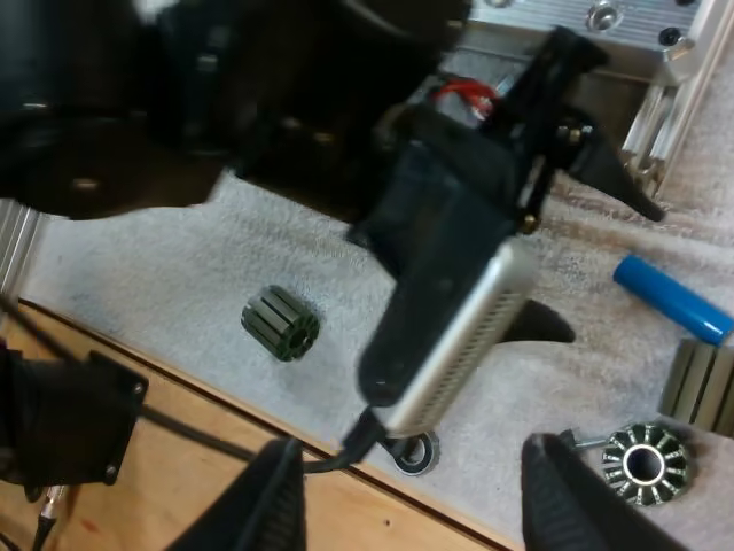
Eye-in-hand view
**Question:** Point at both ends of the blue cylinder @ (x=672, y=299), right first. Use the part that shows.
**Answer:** (x=726, y=338) and (x=621, y=262)

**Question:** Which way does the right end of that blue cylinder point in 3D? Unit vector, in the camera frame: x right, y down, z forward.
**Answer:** x=0.59, y=0.58, z=-0.56

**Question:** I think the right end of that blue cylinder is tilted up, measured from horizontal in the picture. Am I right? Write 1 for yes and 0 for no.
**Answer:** 0

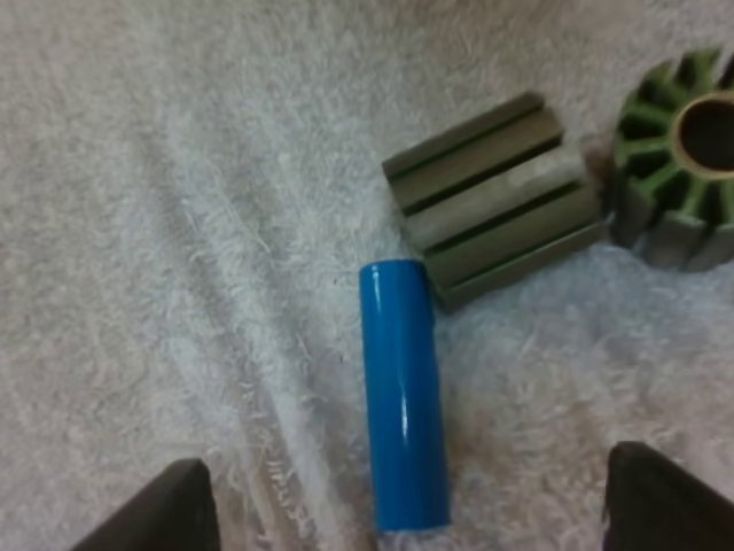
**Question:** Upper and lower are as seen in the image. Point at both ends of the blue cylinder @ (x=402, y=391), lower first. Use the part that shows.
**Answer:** (x=413, y=530) and (x=392, y=260)

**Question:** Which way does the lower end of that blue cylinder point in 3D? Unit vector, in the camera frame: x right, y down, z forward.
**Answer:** x=0.07, y=0.98, z=-0.20

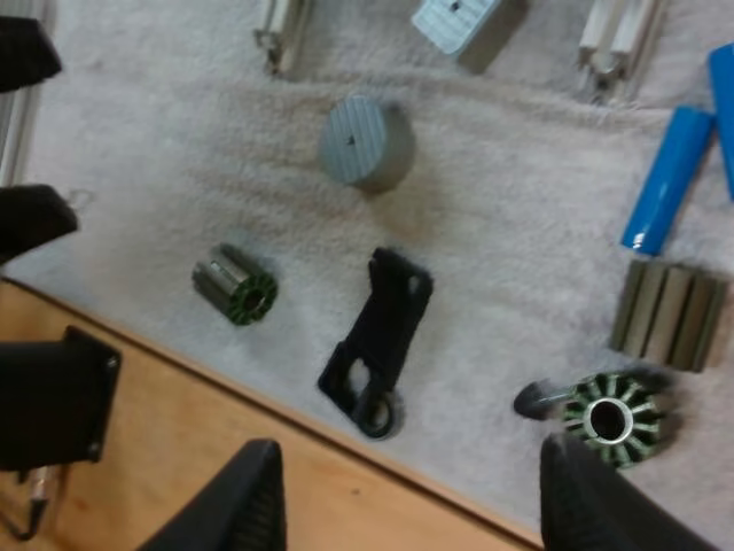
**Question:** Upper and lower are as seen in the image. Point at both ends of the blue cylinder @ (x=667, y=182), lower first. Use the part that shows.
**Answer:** (x=638, y=252) and (x=698, y=108)

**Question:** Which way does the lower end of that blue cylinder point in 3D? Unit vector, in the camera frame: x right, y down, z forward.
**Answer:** x=-0.32, y=0.93, z=0.16

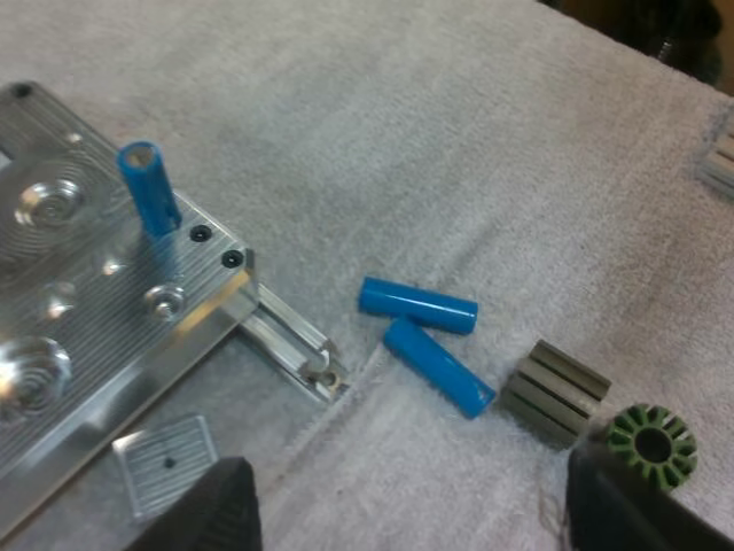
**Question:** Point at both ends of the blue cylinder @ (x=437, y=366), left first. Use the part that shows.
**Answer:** (x=390, y=326) and (x=485, y=407)

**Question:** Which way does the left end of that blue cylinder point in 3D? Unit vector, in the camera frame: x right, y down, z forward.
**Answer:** x=-0.73, y=-0.60, z=0.34

